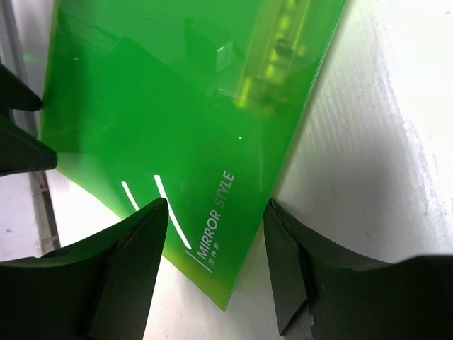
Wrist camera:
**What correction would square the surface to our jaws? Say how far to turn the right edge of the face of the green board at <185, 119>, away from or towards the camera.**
Turn it away from the camera by 31°

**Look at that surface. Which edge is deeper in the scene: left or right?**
Left

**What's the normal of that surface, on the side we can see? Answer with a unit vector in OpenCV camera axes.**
[-0.52, 0.09, -0.85]

